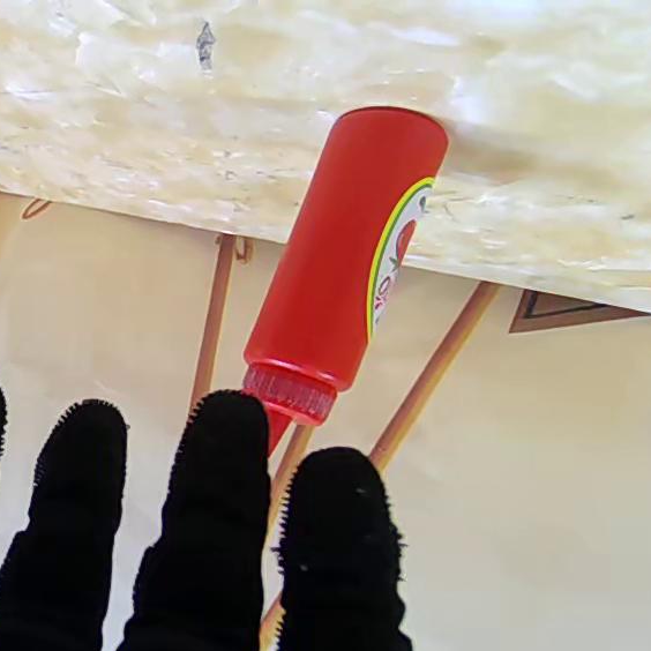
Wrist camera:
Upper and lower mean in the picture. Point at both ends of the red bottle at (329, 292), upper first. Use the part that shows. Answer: (393, 108) and (273, 450)
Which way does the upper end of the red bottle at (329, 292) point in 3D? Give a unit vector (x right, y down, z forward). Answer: [0.27, -0.94, 0.22]
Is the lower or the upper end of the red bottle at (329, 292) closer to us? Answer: Lower.
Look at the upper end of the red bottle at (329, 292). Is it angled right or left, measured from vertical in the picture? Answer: Right.
